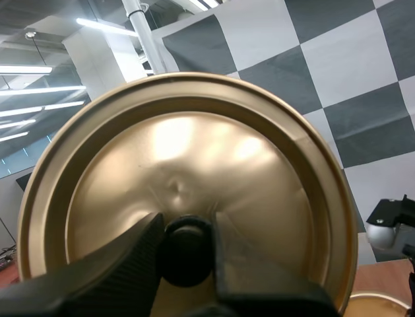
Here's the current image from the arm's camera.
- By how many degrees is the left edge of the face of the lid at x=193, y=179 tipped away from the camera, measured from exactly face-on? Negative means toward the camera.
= 6
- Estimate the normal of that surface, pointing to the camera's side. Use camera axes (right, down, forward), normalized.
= x=-0.06, y=-0.11, z=-0.99
